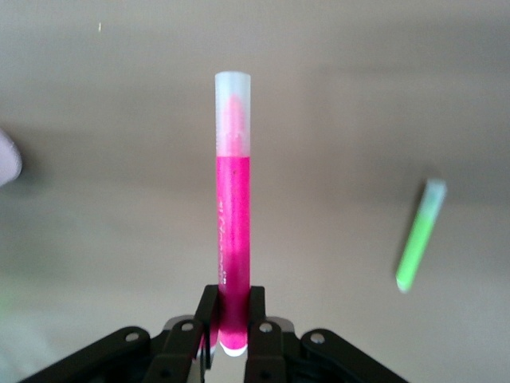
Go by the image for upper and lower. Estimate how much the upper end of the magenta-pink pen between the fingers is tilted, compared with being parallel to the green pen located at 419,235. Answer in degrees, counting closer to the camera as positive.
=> -22
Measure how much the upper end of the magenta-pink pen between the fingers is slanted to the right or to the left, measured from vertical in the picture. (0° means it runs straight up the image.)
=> 0°.
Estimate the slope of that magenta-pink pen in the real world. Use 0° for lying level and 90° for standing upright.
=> 23°.
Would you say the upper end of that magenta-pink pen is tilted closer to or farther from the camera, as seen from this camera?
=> Closer to the camera.
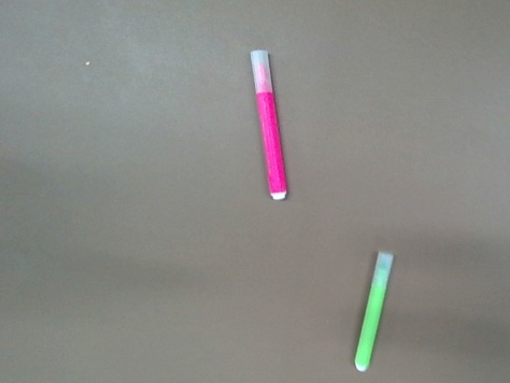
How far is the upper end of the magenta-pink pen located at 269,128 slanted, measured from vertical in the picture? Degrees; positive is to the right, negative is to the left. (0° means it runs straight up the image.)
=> -8
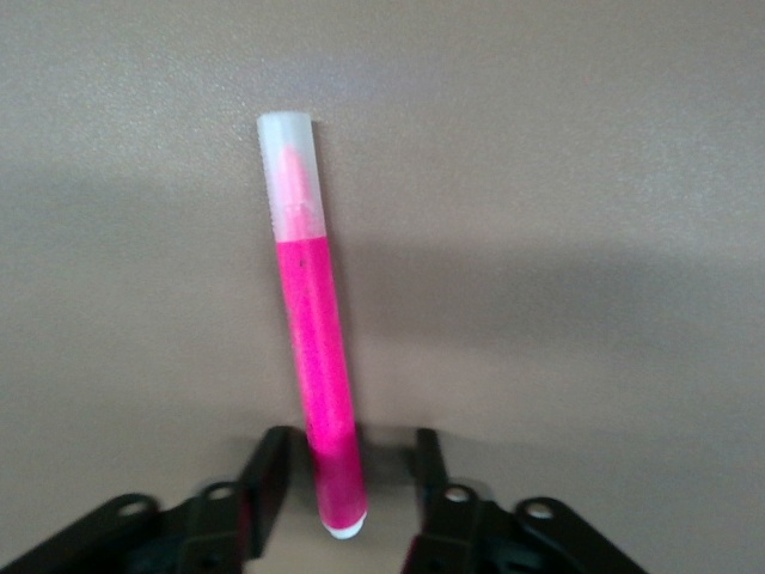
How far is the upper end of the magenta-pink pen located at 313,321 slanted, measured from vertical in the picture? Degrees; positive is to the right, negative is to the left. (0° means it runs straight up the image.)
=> -9
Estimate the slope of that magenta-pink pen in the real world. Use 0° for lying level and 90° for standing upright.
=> 1°.
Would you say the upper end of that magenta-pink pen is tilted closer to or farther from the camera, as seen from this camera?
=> Closer to the camera.
